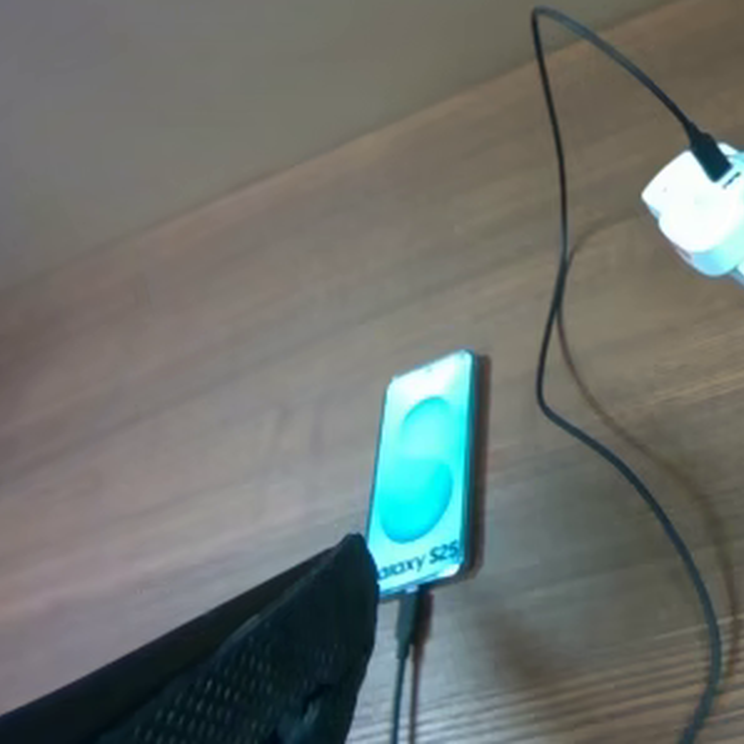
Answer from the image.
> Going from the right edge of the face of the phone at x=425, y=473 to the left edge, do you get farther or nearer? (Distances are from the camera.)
farther
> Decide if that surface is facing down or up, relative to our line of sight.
up
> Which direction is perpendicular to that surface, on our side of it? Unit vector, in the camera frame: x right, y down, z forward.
[-0.66, -0.48, -0.58]
